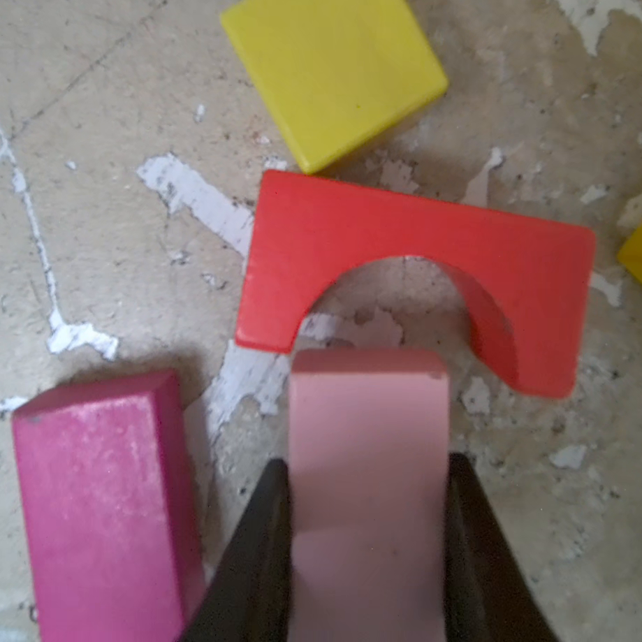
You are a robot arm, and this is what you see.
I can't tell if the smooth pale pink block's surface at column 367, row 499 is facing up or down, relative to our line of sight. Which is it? Down.
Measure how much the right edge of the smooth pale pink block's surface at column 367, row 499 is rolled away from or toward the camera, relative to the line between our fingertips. 0°.
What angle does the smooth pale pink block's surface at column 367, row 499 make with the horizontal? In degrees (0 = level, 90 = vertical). 4°.
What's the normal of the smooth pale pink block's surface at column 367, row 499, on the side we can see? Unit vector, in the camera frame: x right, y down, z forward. (-0.07, 0.23, -0.97)
